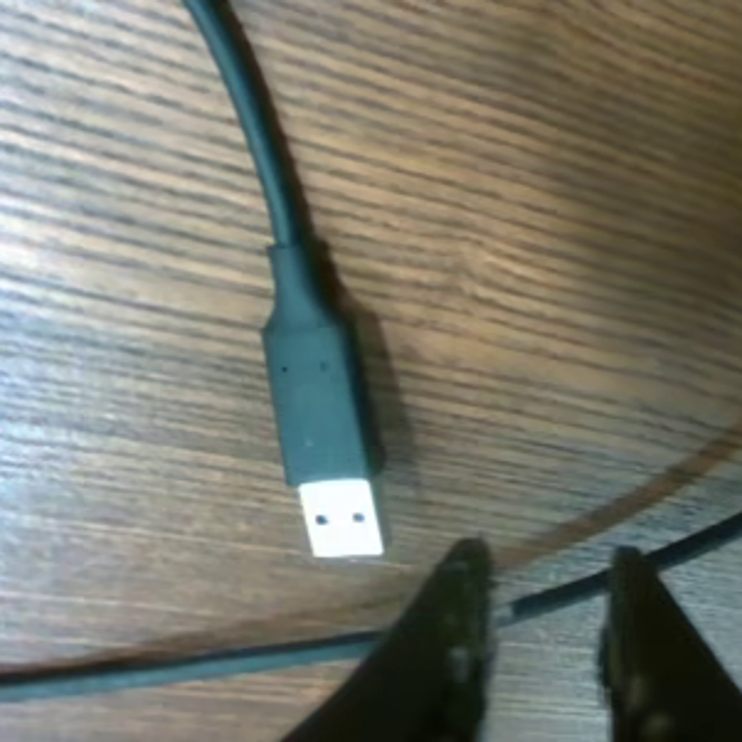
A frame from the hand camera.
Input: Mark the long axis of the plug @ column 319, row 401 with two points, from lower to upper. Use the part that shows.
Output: column 350, row 561 and column 289, row 244
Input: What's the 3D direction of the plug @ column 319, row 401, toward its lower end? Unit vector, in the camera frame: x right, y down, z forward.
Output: x=0.18, y=0.96, z=0.20
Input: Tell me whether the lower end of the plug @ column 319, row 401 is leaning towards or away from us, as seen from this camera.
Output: away from us
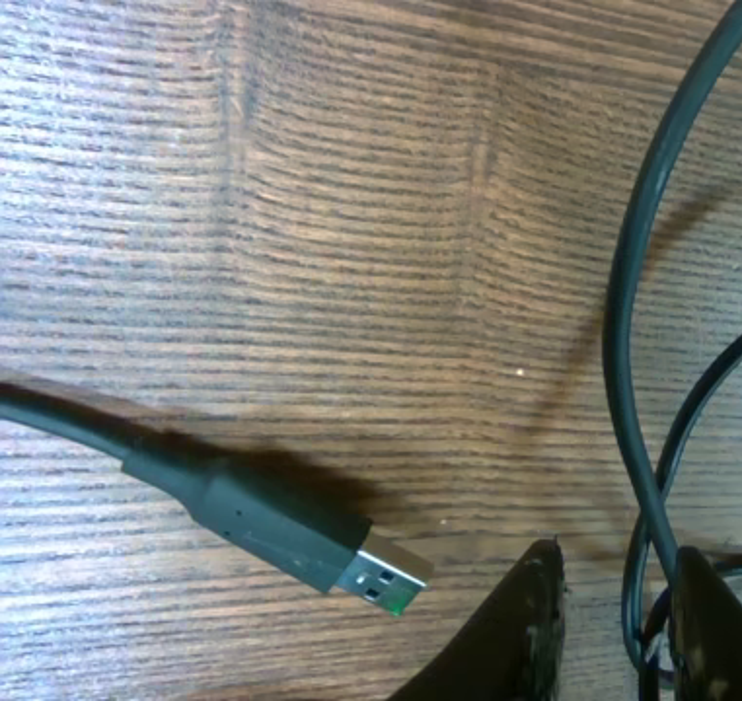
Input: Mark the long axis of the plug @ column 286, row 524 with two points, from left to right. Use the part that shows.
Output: column 135, row 445 and column 420, row 594
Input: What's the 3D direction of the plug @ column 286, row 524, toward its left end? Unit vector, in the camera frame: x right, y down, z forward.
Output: x=-0.83, y=-0.56, z=0.00
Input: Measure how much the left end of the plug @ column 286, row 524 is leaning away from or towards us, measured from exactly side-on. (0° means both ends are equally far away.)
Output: 3 degrees towards us
